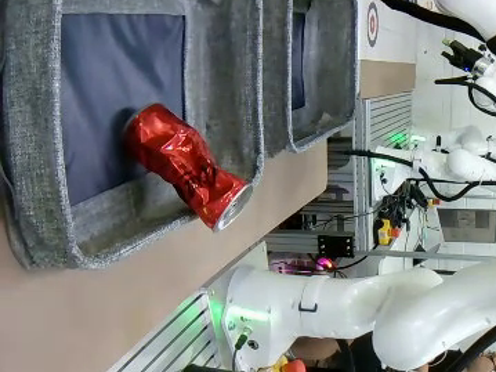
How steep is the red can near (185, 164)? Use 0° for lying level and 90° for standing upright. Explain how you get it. Ends: lower (237, 215); upper (136, 113)
Axis, upper to lower (right, down, forward): x=0.71, y=0.67, z=-0.21
Up: x=0.89, y=0.04, z=-0.46
Result: 49 degrees.
